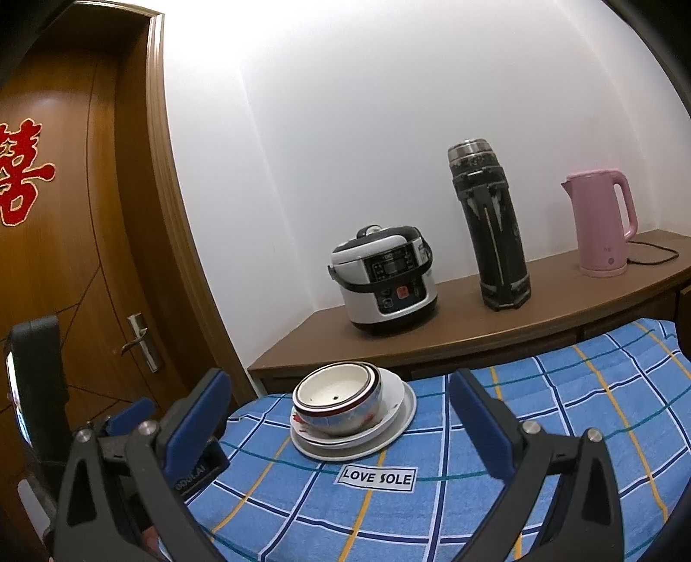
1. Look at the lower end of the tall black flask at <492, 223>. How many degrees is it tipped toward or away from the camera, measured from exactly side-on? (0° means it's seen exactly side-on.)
5 deg away
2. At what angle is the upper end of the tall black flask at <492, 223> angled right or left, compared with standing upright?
1 deg left
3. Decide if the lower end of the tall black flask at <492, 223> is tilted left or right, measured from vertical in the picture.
Right
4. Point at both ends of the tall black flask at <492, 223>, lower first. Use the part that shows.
<508, 309> and <465, 141>
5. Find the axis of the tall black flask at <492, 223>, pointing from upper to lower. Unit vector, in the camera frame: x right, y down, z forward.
(0.30, 0.94, 0.14)
